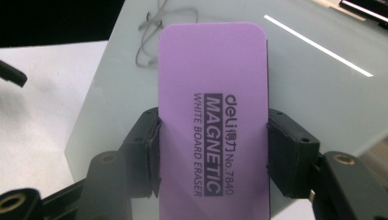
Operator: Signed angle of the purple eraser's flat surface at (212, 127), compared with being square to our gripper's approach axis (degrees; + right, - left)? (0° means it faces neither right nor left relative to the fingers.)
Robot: -6
